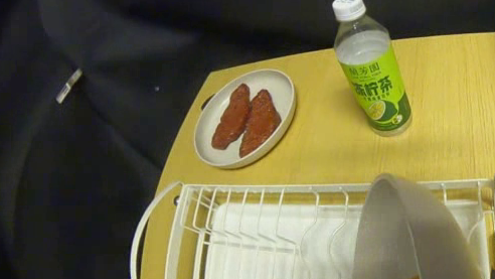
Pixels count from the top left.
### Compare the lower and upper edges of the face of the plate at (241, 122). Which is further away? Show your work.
Normal (right, down, forward): (-0.59, -0.49, -0.64)
Result: The upper edge

